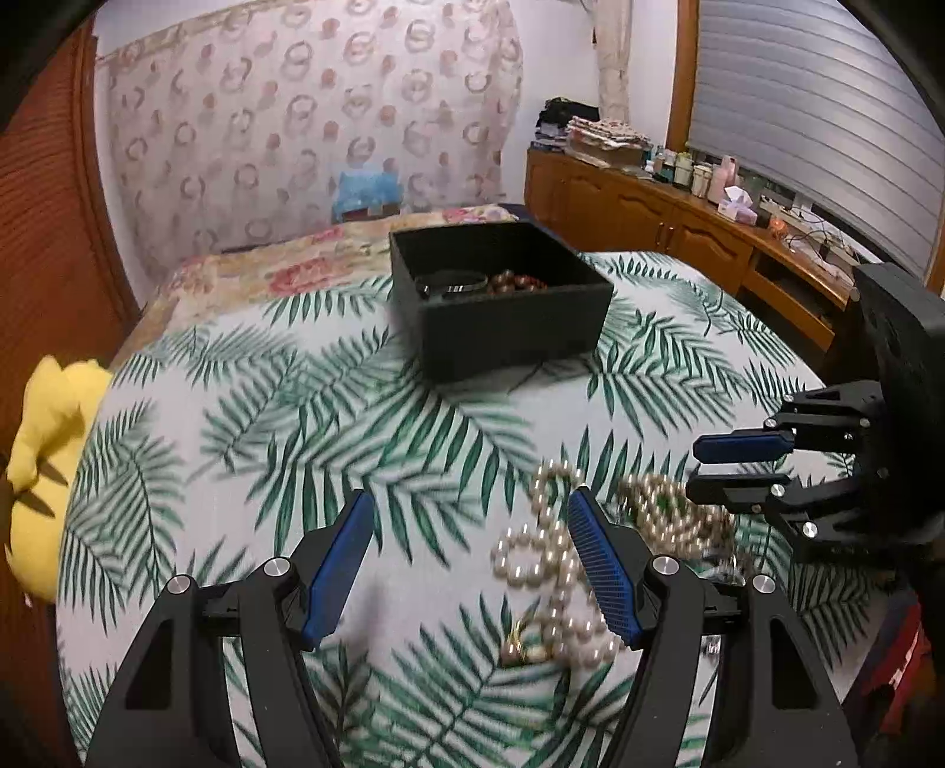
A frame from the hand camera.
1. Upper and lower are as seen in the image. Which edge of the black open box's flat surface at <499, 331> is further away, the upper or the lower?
Lower.
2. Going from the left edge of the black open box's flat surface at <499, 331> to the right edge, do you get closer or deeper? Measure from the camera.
Deeper.
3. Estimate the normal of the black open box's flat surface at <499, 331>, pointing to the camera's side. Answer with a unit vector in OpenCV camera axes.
(0.32, 0.67, -0.67)
